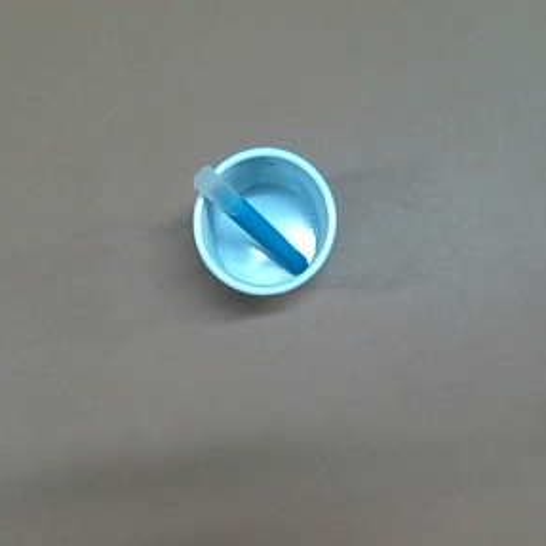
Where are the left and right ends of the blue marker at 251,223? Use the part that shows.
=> 198,173 and 303,271
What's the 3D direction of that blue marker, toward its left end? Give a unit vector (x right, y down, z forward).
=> [-0.50, -0.43, -0.75]
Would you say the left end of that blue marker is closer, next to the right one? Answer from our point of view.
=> yes
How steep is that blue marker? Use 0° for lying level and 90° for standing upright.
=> 53°
